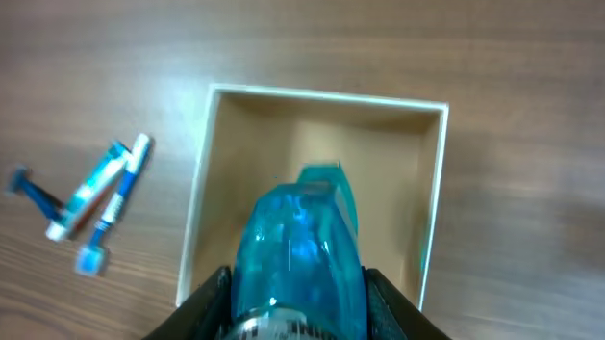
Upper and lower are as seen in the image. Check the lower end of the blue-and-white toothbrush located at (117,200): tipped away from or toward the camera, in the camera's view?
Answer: away
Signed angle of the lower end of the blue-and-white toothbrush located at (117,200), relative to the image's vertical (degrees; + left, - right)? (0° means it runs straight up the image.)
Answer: 27
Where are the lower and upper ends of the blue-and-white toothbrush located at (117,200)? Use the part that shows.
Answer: (80,273) and (149,136)
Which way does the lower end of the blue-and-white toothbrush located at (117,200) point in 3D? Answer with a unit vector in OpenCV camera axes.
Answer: (-0.50, 0.86, 0.12)
